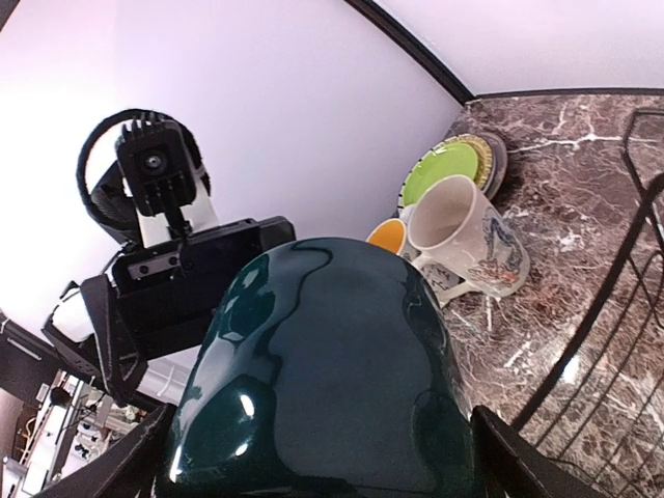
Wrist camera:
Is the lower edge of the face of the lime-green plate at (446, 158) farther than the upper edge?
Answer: Nope
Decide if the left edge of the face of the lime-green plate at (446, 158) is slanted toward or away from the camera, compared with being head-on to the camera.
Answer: Away
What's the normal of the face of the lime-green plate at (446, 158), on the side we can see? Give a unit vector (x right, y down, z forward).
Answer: (-0.77, -0.44, -0.46)
